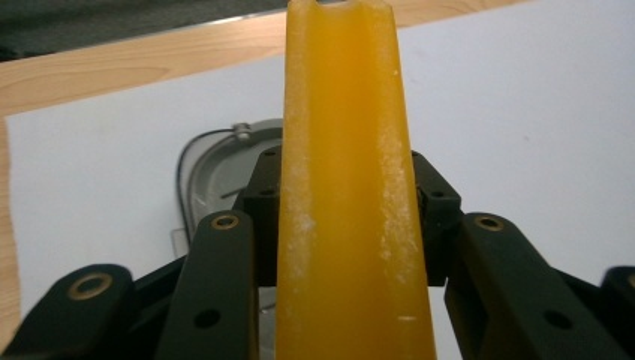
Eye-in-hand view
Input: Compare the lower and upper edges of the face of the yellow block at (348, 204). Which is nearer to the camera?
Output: The lower edge
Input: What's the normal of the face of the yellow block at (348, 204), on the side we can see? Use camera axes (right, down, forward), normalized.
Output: x=-0.01, y=-0.33, z=-0.94
